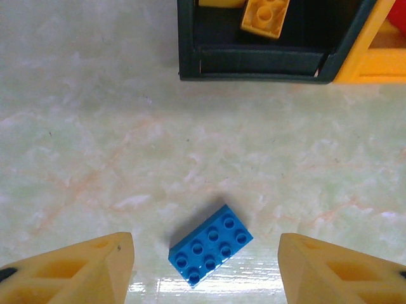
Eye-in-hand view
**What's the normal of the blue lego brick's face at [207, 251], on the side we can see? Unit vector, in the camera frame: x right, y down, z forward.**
[0.06, -0.05, -1.00]

